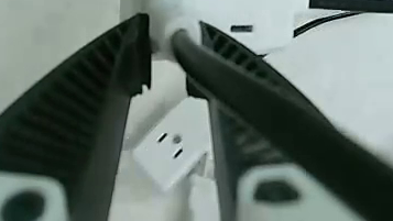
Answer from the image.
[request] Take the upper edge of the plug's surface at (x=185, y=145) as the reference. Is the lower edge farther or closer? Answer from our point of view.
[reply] Closer.
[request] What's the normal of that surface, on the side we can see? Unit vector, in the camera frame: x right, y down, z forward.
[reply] x=0.01, y=-0.21, z=-0.98
